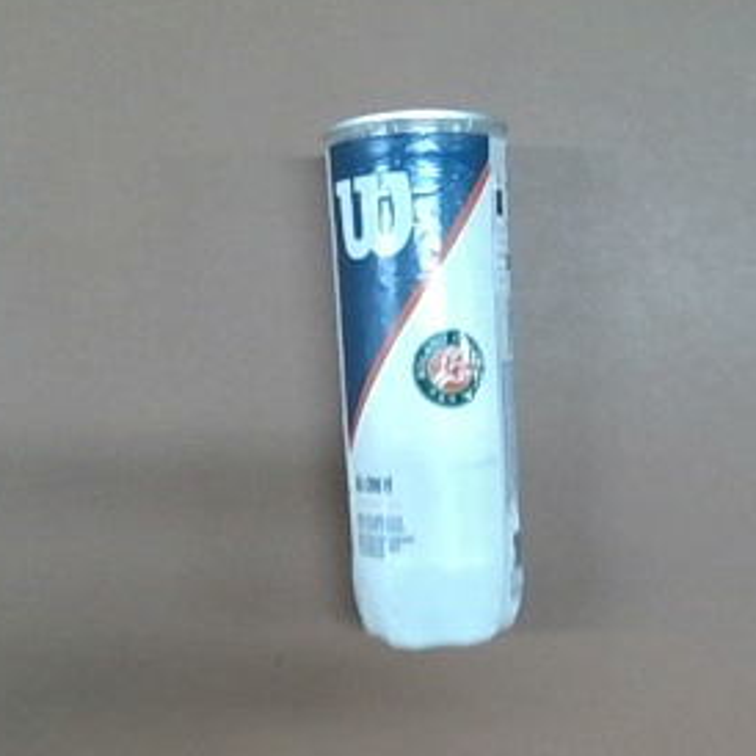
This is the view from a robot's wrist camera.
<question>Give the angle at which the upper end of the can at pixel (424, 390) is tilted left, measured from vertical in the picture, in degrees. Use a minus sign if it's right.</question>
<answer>4</answer>
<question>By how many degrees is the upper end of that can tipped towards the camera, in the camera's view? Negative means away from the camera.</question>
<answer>2</answer>
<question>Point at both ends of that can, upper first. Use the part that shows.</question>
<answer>(407, 111) and (441, 646)</answer>
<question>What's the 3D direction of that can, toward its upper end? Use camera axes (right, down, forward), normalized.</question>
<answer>(-0.07, -1.00, -0.02)</answer>
